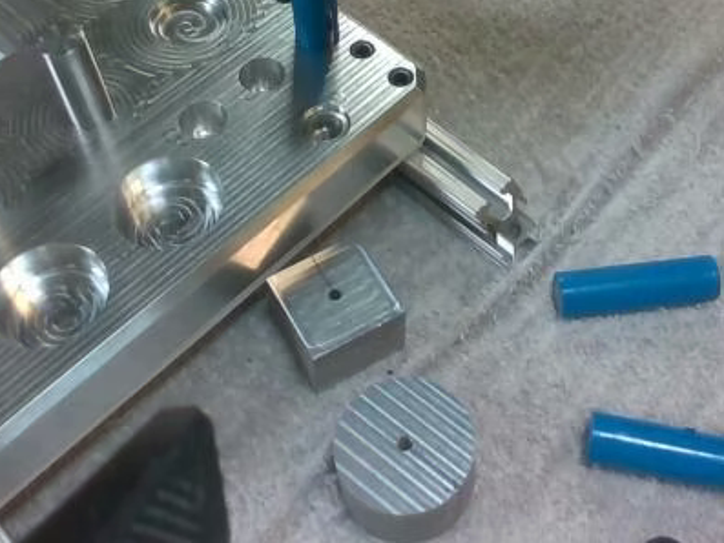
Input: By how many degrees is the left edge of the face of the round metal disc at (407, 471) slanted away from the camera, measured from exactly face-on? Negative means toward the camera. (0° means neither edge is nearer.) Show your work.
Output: Normal (right, down, forward): x=-0.08, y=-0.47, z=-0.88
Result: 3
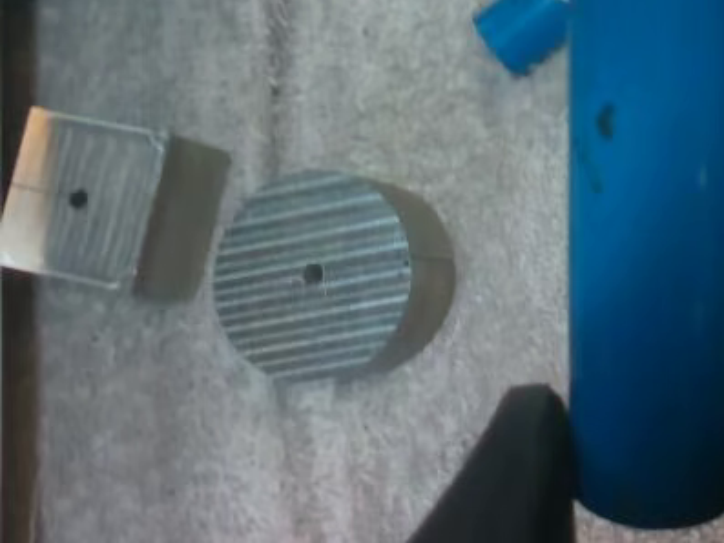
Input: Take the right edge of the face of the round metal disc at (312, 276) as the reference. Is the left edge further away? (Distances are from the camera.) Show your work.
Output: Normal (right, down, forward): x=-0.40, y=0.00, z=-0.92
Result: yes
